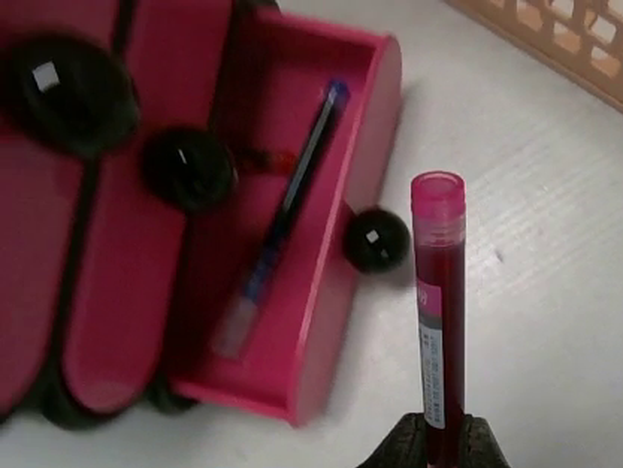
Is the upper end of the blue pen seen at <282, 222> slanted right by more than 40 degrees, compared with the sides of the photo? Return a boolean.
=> False
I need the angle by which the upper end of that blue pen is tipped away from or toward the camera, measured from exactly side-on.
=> 5 degrees away.
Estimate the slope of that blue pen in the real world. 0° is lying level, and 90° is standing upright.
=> 0 degrees.
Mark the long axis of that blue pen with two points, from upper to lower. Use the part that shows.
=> <343, 83> and <225, 357>
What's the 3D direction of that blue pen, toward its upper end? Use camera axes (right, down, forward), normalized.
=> (0.41, -0.91, 0.08)
